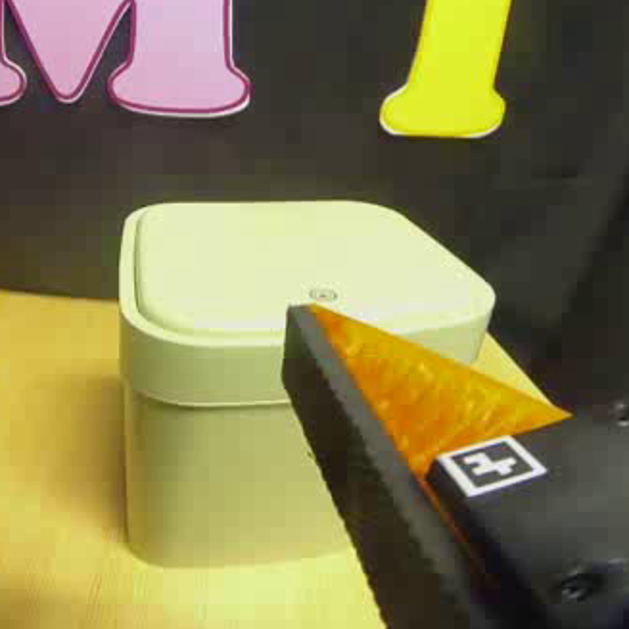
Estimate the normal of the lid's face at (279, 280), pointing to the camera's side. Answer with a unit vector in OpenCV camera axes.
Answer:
[0.12, -0.84, -0.53]
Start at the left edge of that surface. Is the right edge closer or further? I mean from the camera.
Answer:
Further.
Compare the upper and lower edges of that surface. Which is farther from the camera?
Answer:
Upper.
